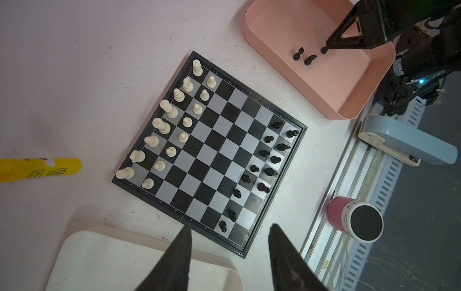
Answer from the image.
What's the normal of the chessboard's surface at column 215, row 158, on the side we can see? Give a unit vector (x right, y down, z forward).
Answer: x=0.14, y=-0.06, z=-0.99
